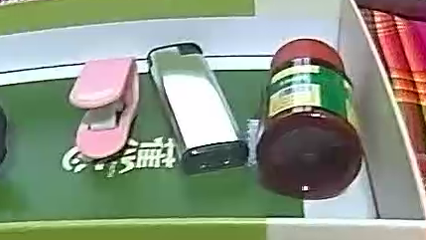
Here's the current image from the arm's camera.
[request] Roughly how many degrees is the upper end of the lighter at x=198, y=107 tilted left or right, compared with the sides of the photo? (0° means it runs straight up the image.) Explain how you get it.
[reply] Ends: upper x=171, y=42; lower x=223, y=173
Result: Left by 22°.
